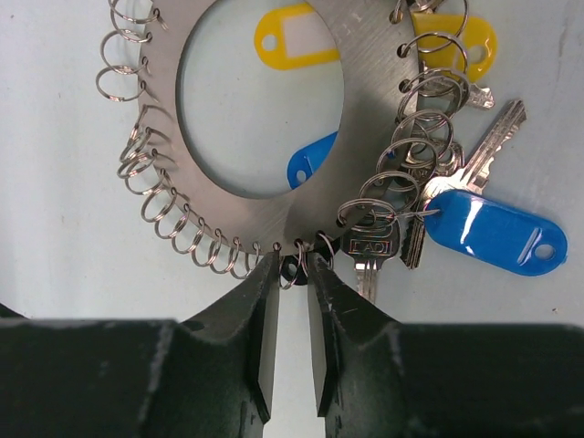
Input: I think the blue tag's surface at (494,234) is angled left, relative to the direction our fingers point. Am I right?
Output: yes
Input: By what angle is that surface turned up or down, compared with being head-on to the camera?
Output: 15° down
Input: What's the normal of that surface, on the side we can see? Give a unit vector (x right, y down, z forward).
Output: [-0.35, 0.21, -0.91]
